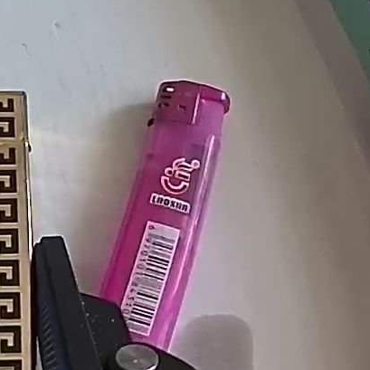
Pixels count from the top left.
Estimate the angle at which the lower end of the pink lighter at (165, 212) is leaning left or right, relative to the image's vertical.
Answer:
16 degrees left
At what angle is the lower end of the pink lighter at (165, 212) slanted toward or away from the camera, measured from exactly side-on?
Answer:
23 degrees toward
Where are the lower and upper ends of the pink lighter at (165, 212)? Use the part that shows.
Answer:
(126, 339) and (197, 82)
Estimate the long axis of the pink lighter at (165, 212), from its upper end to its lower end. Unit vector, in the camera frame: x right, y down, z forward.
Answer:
x=-0.22, y=0.88, z=-0.42
